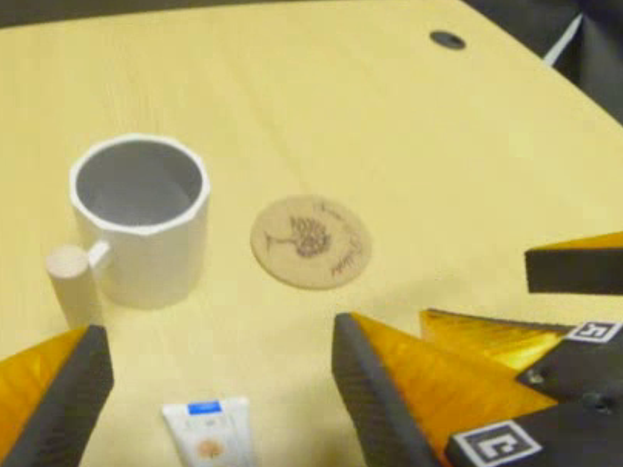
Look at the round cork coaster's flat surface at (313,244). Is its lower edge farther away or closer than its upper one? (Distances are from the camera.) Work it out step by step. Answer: Normal (right, down, forward): [0.22, -0.58, -0.79]
Result: closer
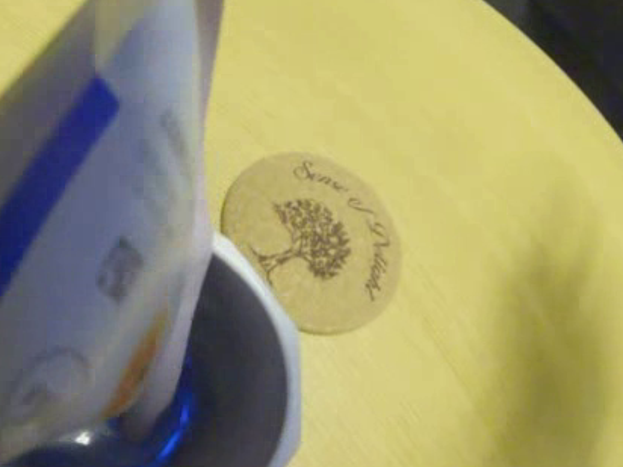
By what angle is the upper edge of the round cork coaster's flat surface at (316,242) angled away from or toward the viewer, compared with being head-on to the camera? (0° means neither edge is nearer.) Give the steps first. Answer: Normal (right, down, forward): [0.44, -0.39, -0.81]
Result: 25 degrees away
